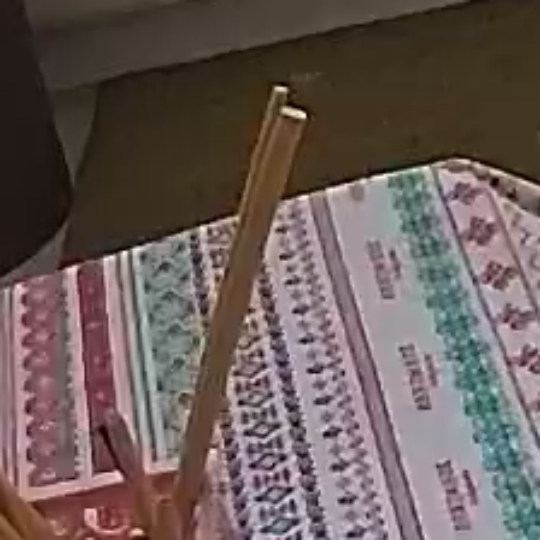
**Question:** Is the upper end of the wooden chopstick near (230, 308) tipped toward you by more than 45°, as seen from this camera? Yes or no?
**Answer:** No.

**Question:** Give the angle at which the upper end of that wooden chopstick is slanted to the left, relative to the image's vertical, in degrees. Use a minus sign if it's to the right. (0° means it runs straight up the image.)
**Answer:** -15

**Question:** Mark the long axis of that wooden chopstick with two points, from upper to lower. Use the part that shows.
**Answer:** (292, 89) and (177, 529)

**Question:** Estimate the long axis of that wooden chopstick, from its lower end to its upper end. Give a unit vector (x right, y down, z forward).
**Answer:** (0.26, -0.89, -0.37)

